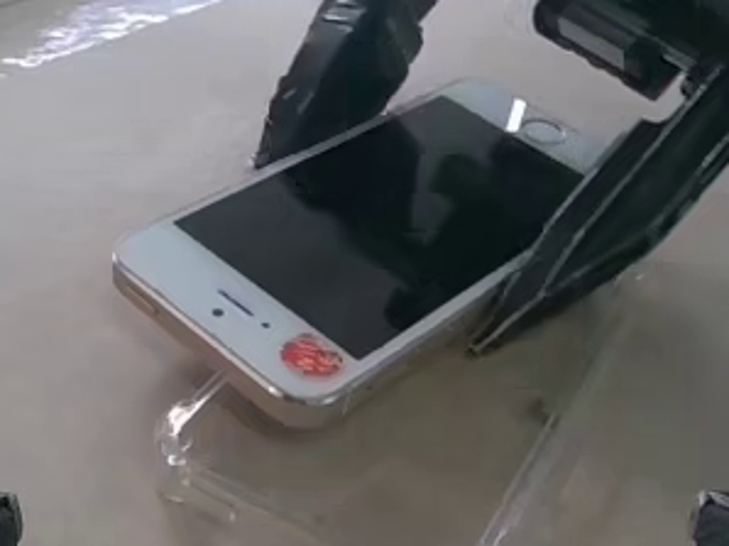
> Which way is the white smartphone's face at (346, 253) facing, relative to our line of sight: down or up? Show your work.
Normal (right, down, forward): x=0.15, y=-0.77, z=-0.62
Result: up
